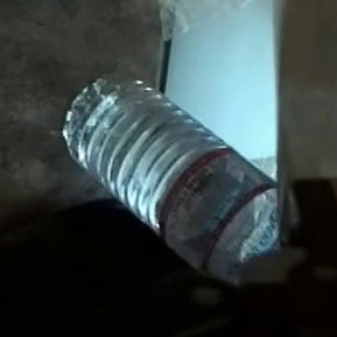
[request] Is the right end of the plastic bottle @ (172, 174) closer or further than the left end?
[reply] closer
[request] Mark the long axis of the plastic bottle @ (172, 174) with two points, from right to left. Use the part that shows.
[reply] (267, 254) and (79, 94)
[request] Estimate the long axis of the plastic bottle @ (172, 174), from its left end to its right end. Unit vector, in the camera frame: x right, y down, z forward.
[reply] [0.59, 0.50, -0.63]
